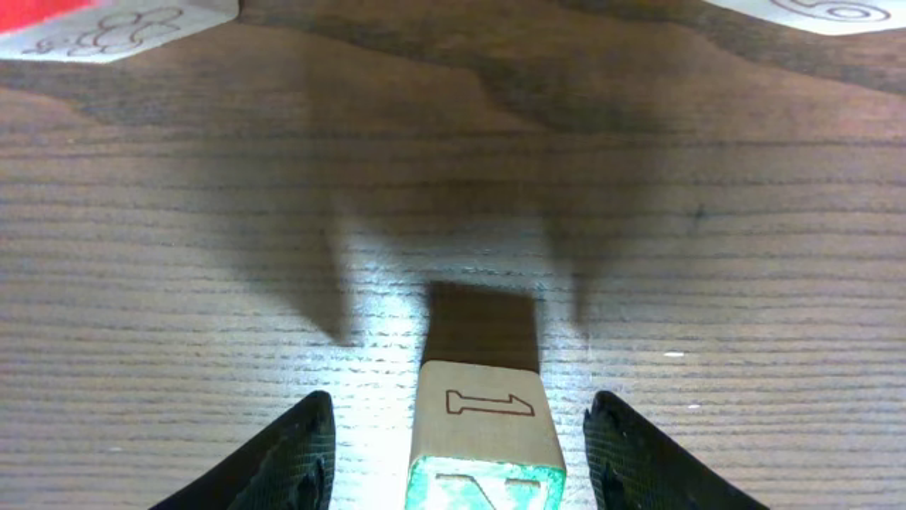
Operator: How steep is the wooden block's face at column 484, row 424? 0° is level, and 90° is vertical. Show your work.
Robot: Normal (right, down, forward): [0.14, -0.90, -0.42]
Up: [0.01, 0.36, -0.93]
Result: 86°
